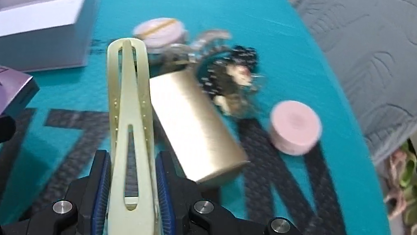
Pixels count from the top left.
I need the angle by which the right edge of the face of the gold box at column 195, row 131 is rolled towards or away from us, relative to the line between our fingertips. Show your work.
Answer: Normal (right, down, forward): x=0.13, y=-0.61, z=-0.78
Line between the fingertips: x=0.96, y=-0.01, z=0.29
Result: 5° towards.
